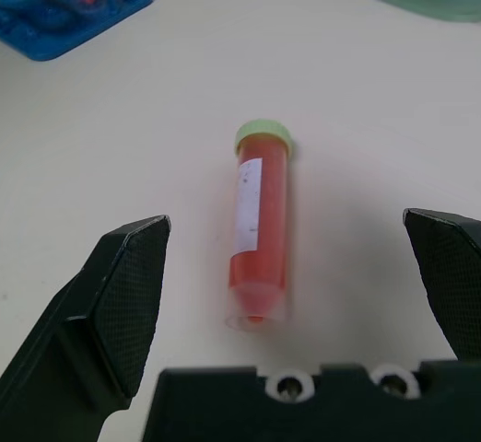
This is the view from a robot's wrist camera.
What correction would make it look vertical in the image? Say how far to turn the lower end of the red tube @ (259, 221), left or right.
Turn it right by 3°
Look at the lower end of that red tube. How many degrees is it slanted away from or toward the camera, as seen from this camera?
Toward the camera by 31°
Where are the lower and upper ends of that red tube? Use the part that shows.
(253, 322) and (265, 120)
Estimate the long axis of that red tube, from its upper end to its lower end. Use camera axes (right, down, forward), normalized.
x=-0.08, y=0.88, z=-0.47
